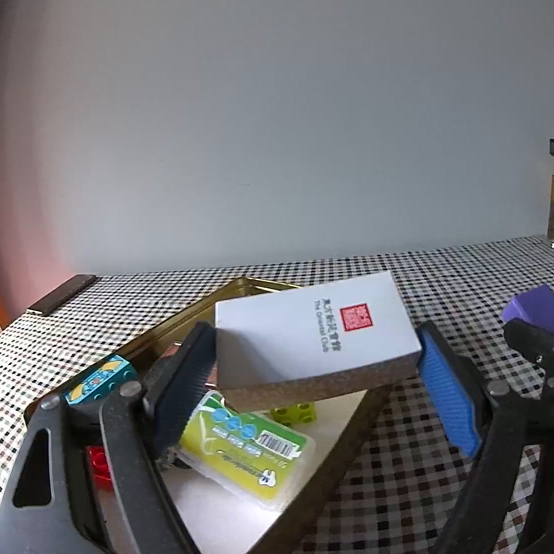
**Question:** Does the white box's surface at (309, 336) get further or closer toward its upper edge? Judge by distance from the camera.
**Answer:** further

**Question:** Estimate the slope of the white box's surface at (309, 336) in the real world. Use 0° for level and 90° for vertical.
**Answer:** 28°

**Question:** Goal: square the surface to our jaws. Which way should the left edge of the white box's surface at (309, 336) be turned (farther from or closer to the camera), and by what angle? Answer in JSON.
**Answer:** {"turn": "closer", "degrees": 8}

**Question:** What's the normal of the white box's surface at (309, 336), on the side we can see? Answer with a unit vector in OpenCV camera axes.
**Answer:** x=-0.22, y=-0.61, z=-0.76

